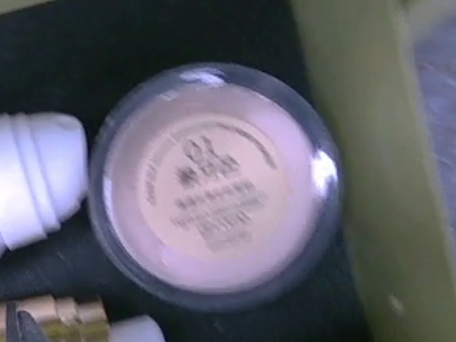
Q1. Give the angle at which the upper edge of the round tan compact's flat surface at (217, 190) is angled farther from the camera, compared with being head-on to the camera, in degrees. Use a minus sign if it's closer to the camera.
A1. 4

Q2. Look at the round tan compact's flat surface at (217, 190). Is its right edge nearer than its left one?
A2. No.

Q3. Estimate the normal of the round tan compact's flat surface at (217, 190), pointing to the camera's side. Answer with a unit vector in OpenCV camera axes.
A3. x=0.21, y=-0.10, z=-0.97

